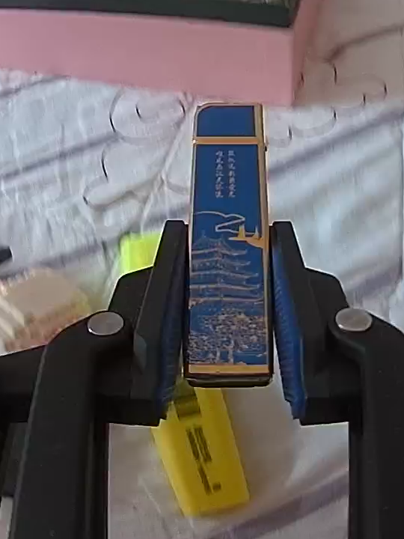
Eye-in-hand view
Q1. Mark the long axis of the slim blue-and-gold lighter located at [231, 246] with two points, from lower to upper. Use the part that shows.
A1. [230, 387] and [231, 103]

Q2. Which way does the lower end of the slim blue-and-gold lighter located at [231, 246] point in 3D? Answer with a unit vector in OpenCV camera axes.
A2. x=-0.04, y=0.88, z=-0.47

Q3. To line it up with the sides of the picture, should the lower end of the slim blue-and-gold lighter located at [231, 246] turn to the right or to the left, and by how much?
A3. 0 deg.

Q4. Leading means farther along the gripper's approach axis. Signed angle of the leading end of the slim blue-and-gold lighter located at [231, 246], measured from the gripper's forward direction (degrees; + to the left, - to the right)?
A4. -1

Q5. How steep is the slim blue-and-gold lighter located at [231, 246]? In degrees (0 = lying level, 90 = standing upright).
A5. 1 deg.

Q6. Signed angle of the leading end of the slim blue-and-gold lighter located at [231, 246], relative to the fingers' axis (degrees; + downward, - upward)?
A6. -29

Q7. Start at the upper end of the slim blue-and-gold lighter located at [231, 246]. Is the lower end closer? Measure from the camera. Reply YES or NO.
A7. YES

